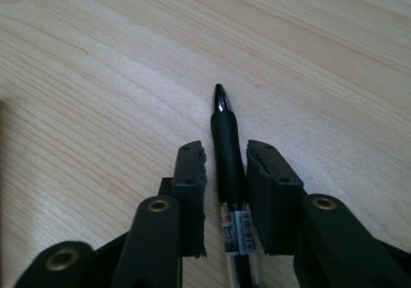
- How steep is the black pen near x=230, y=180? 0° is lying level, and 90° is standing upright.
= 1°
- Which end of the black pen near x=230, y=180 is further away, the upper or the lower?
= upper
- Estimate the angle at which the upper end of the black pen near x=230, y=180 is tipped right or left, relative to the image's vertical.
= left by 7°
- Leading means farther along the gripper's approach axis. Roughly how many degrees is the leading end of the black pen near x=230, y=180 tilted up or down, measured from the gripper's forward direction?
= up by 51°
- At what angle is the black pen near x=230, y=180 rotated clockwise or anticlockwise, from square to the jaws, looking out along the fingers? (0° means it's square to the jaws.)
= anticlockwise by 7°
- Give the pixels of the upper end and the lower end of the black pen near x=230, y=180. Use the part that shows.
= x=218, y=84 and x=244, y=287
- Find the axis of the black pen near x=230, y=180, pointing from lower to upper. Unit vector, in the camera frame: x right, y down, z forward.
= (-0.09, -0.93, 0.35)
